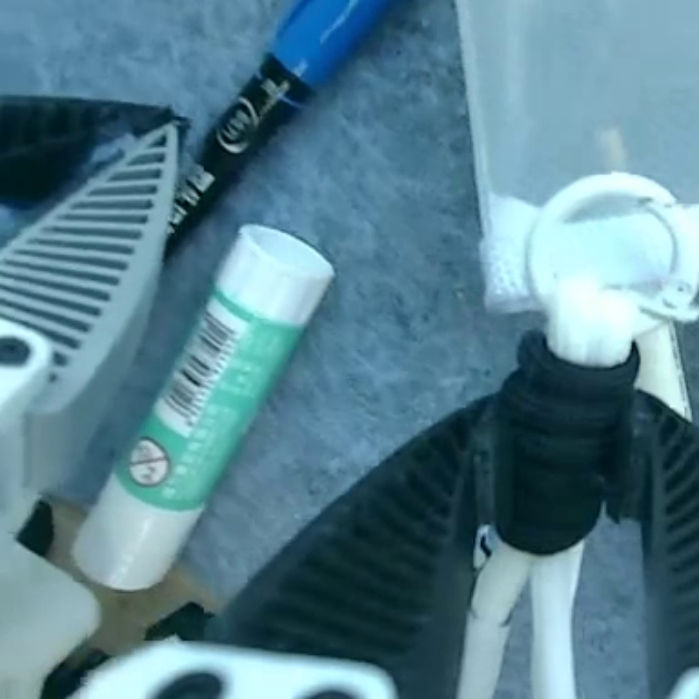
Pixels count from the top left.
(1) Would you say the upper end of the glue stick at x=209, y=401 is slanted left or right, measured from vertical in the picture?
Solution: right
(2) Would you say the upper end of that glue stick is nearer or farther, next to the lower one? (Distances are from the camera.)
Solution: nearer
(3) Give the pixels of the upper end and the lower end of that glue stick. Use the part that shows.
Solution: x=295, y=238 and x=111, y=589
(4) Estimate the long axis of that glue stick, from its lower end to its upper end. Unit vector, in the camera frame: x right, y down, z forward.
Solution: x=0.43, y=-0.84, z=-0.34
